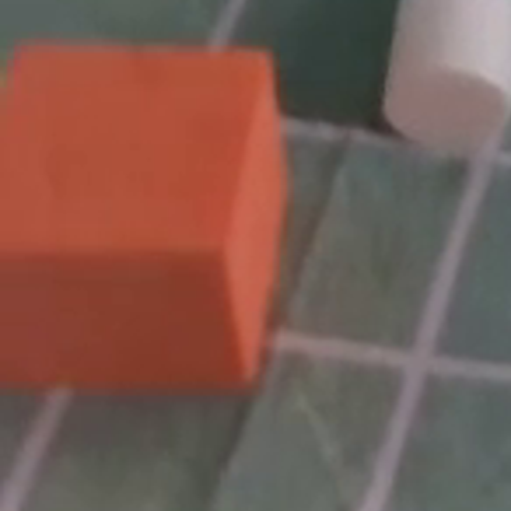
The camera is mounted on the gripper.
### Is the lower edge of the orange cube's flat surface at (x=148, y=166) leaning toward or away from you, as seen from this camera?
toward me

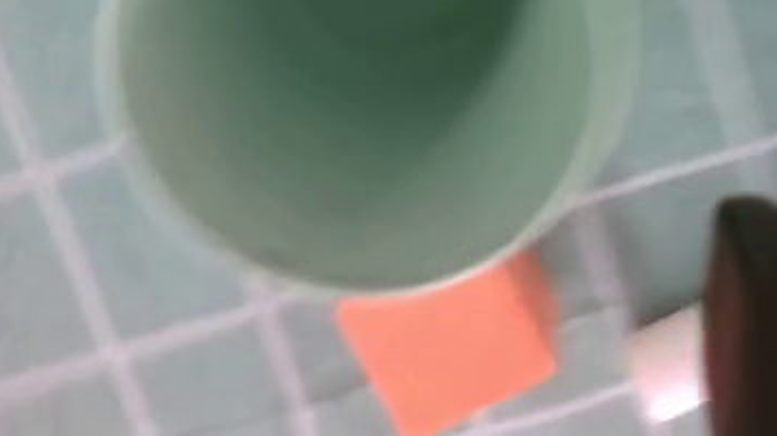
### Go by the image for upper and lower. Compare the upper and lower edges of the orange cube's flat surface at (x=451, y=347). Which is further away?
the lower edge

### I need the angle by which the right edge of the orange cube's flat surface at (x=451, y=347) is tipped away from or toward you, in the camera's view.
1 degree toward me

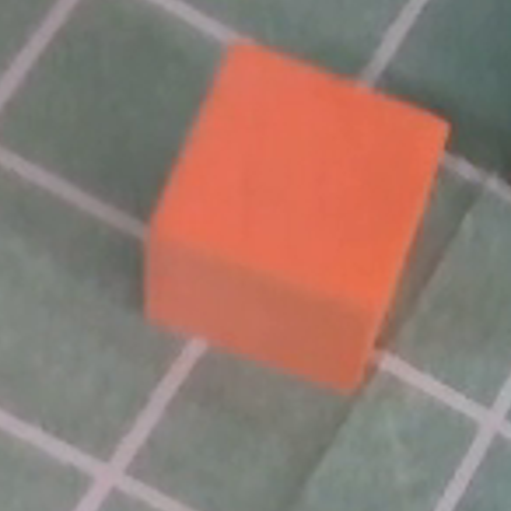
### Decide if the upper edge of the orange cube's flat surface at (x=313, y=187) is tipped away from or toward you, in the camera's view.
away from me

